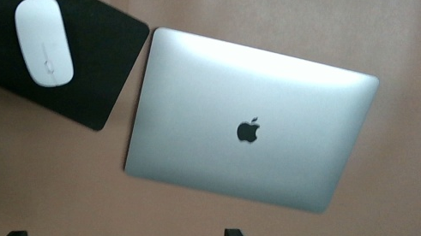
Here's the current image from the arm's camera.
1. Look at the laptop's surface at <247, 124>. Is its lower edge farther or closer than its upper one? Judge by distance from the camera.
farther
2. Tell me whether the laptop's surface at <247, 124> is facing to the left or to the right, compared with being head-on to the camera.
right
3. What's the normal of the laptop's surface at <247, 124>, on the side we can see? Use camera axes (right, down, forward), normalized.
(0.16, 0.31, -0.94)
